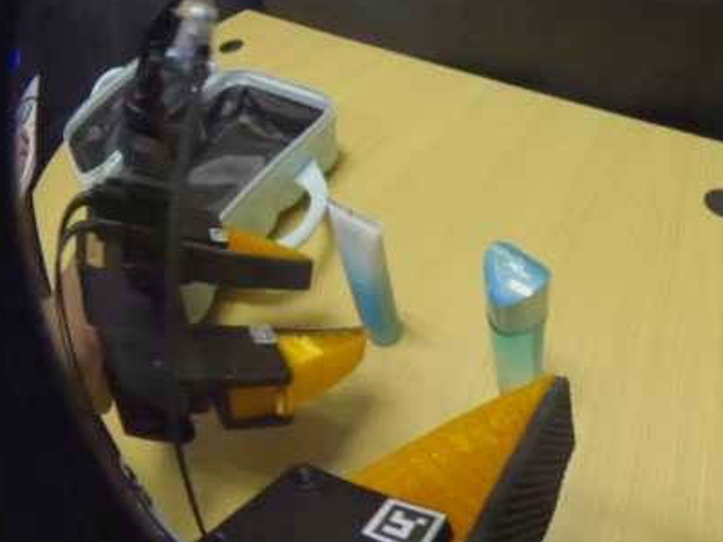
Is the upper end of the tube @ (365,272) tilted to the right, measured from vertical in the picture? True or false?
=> false
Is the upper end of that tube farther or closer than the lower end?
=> closer
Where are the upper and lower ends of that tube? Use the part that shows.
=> (346,197) and (390,345)
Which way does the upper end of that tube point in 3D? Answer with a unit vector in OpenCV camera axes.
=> x=-0.17, y=-0.67, z=-0.72
